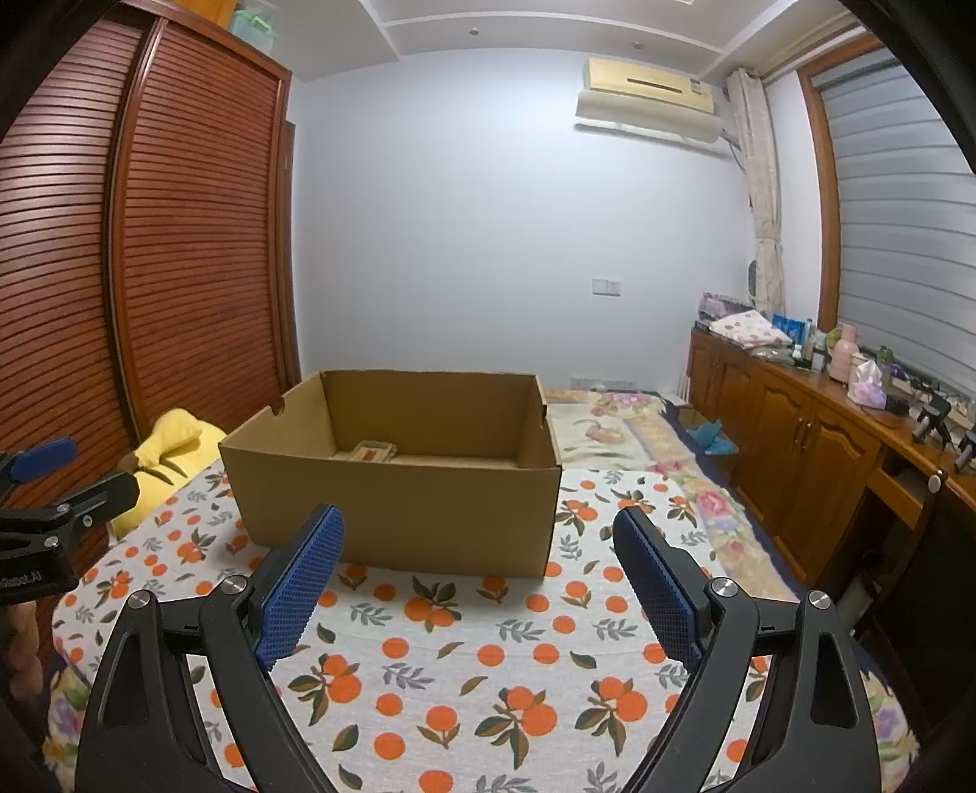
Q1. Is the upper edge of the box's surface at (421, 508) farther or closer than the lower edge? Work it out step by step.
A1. Normal (right, down, forward): (-0.03, 0.39, -0.92)
Result: Closer.

